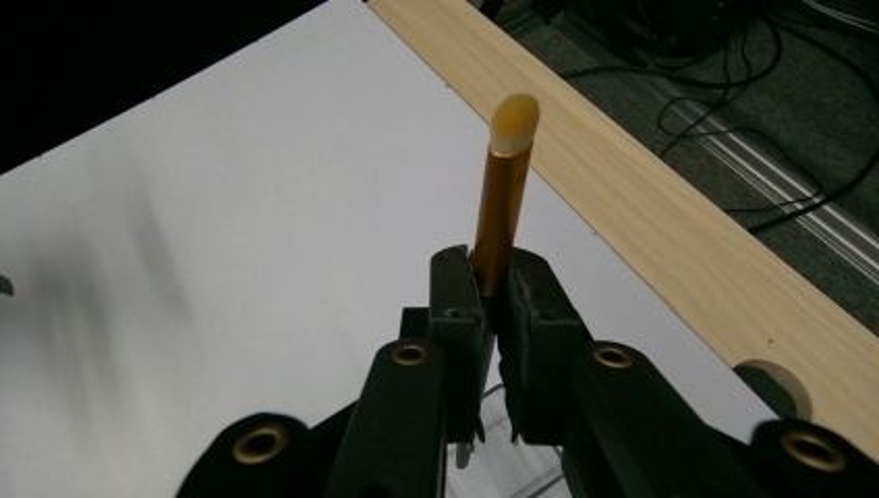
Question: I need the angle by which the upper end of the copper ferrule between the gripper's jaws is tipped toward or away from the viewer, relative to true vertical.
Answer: 26 degrees away from the viewer

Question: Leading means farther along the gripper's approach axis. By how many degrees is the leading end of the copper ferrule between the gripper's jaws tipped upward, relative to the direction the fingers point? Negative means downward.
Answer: -70

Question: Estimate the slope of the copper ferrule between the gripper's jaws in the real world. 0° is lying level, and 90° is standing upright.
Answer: 62 degrees

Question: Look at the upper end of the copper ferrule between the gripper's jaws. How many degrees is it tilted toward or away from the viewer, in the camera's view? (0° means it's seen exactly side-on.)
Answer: 34 degrees toward the viewer

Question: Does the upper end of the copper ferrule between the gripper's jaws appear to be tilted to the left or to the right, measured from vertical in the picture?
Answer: to the right

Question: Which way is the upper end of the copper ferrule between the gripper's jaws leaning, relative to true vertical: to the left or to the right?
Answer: to the right

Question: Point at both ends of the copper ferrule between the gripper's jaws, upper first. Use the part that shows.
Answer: column 511, row 143 and column 486, row 296

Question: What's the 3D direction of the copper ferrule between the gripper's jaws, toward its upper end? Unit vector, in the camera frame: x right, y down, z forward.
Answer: [0.06, -0.79, -0.61]

